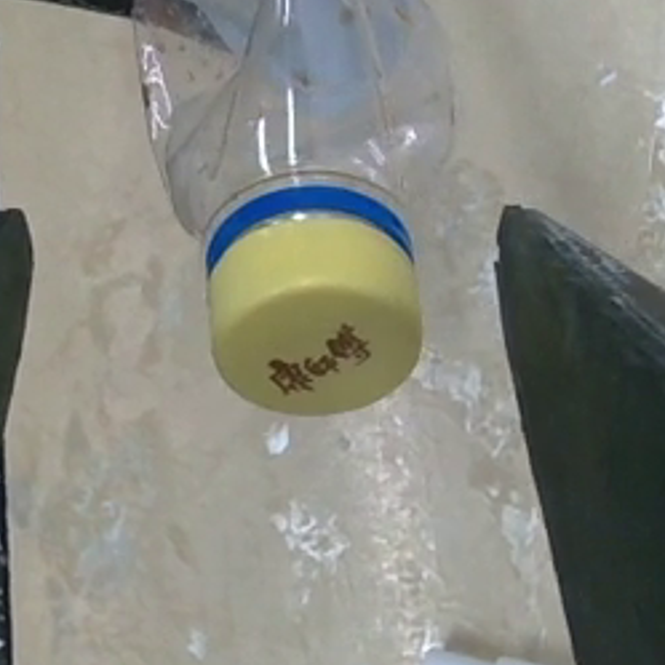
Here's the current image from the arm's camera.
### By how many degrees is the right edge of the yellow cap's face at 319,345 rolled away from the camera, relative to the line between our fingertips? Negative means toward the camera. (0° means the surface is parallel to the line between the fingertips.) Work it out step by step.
Normal (right, down, forward): [0.05, 0.73, -0.68]
Line between the fingertips: [1.00, -0.01, 0.06]
Result: 0

